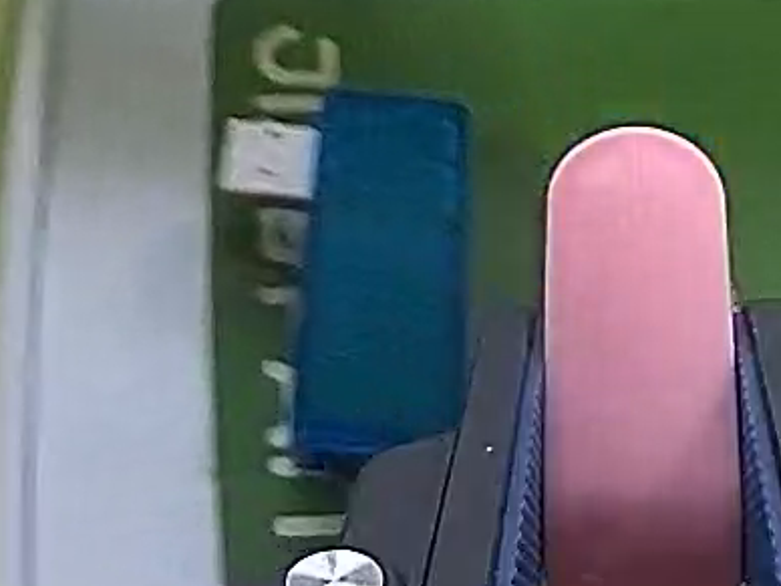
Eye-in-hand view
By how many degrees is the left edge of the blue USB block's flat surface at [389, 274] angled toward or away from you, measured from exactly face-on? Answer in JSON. {"direction": "toward", "degrees": 5}
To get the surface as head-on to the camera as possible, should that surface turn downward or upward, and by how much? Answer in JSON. {"turn": "down", "degrees": 27}
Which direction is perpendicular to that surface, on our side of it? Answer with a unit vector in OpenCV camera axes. (0.08, -0.44, -0.89)
